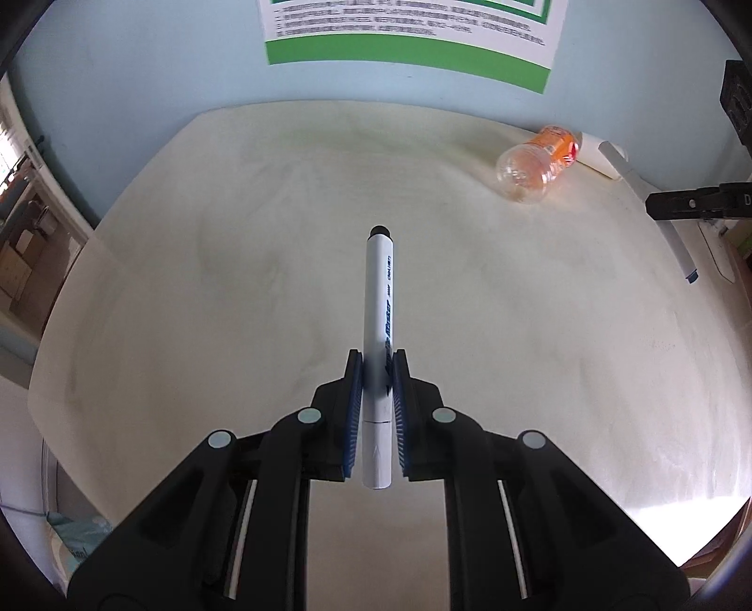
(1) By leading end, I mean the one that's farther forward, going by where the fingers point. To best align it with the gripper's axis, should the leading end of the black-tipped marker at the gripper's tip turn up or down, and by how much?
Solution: turn it 59° down
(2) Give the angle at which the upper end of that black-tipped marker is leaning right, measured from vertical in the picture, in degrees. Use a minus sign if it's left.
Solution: 1
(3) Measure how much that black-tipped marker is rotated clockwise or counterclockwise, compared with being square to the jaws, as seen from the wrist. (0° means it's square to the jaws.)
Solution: 0°
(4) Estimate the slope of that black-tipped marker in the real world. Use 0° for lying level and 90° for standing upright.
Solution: 13°
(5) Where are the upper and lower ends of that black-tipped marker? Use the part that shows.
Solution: (379, 225) and (377, 489)
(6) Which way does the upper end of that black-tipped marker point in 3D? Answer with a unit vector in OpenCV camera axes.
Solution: (0.01, -0.97, 0.25)
